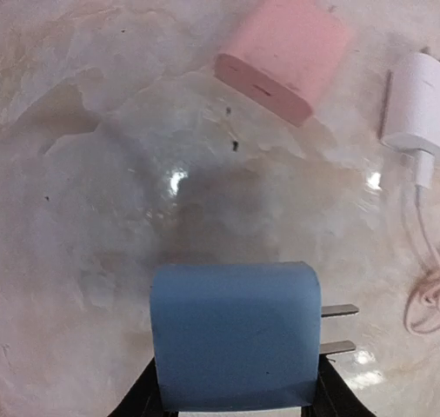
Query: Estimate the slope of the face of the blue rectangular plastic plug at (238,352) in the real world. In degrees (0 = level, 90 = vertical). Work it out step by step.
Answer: Normal (right, down, forward): (-0.02, 0.00, -1.00)
Up: (0.07, 0.03, -1.00)
Result: 5 deg
